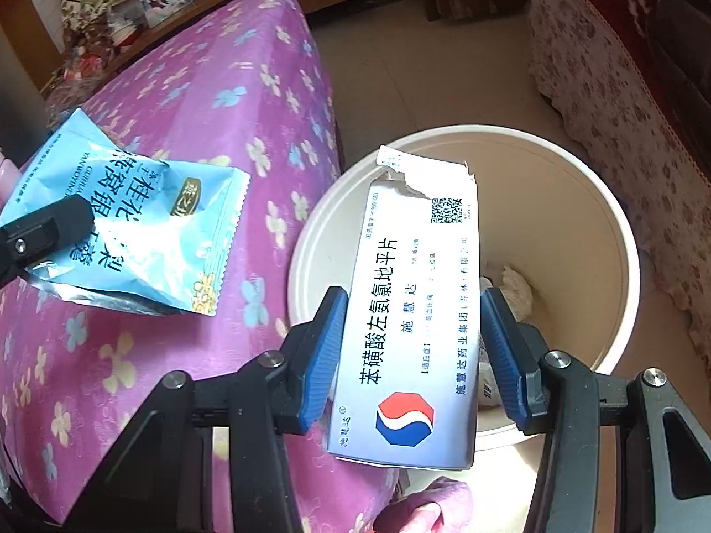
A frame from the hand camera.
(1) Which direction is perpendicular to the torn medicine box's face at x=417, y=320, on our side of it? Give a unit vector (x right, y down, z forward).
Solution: (-0.19, -0.47, -0.86)
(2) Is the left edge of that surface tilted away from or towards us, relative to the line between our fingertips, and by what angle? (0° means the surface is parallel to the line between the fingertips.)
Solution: 4 degrees away from us.
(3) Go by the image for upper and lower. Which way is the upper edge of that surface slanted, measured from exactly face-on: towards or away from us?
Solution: Away from us.
